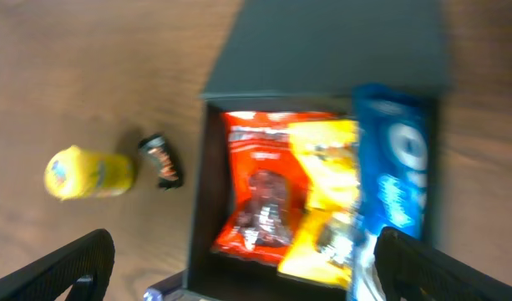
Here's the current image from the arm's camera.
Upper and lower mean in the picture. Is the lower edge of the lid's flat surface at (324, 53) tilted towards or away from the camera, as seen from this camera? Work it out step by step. Normal (right, down, forward): [-0.26, -0.51, -0.82]
Result: towards
